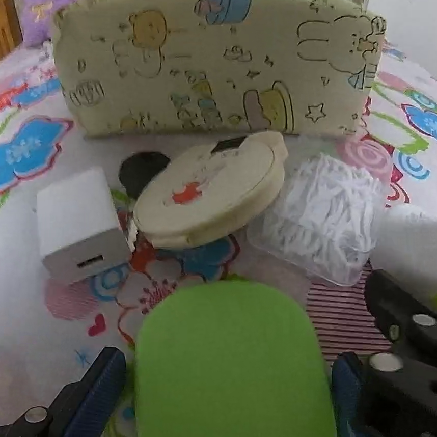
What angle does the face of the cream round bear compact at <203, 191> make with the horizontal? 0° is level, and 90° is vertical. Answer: 26 degrees
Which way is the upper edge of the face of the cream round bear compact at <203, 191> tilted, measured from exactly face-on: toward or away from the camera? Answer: Away from the camera
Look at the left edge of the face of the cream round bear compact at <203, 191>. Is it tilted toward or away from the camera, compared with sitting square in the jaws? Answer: Away from the camera
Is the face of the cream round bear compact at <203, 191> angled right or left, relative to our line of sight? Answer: Left
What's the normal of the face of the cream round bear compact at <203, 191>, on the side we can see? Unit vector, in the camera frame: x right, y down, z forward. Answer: [-0.38, -0.74, -0.56]
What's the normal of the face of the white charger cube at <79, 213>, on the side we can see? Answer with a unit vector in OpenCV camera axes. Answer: [-0.02, -0.65, -0.76]
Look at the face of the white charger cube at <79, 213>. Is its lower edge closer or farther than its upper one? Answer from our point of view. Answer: Closer
